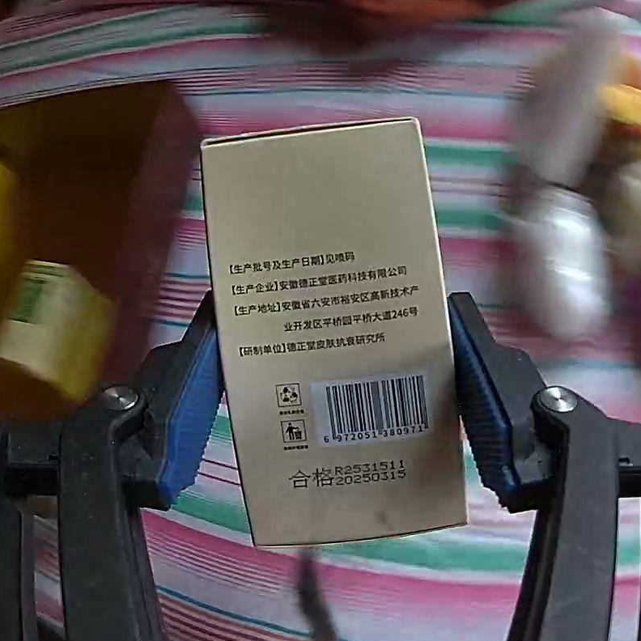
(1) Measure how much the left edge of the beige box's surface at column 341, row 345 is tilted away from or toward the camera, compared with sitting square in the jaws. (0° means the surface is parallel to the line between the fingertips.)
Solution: 2 deg away
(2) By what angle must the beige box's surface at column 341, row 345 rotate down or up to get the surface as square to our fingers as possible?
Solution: turn it 27 deg down
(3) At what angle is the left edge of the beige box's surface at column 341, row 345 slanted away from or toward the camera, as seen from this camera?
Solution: 2 deg away
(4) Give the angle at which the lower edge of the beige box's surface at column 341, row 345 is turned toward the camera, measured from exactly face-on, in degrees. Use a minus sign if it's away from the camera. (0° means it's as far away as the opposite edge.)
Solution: -8
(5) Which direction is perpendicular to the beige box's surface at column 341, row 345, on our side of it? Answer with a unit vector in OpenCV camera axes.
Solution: (-0.07, 0.09, -0.99)
